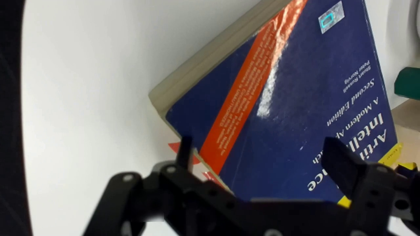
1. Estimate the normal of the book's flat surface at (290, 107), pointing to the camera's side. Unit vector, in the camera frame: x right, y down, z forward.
x=0.42, y=0.29, z=-0.86
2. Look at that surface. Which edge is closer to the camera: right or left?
left
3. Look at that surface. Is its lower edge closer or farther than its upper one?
farther
